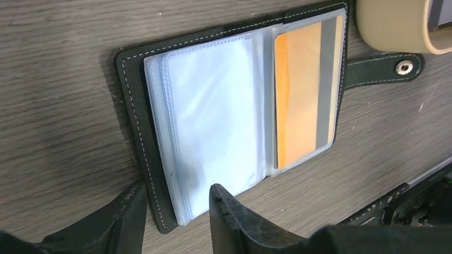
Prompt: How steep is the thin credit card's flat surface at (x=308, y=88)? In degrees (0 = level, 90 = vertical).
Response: 0°

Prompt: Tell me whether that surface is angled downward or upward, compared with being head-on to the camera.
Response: down

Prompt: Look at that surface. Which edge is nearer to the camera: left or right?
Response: left

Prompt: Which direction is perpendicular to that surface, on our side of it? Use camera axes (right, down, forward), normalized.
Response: x=0.60, y=0.28, z=-0.75

